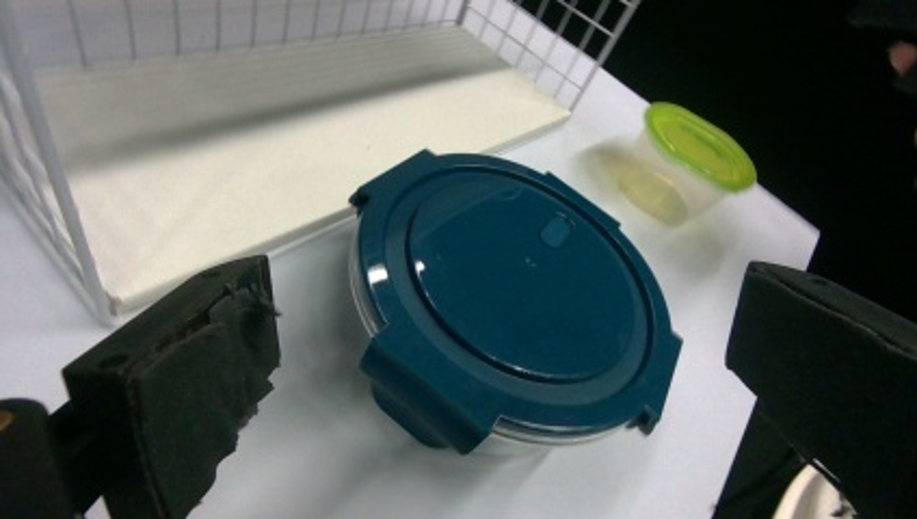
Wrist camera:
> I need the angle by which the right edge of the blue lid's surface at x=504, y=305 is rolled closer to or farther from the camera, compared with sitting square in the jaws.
farther by 20 deg
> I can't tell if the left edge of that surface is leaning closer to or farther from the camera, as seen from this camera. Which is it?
closer
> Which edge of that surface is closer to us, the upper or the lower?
lower
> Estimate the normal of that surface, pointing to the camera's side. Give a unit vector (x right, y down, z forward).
[0.35, -0.61, -0.71]
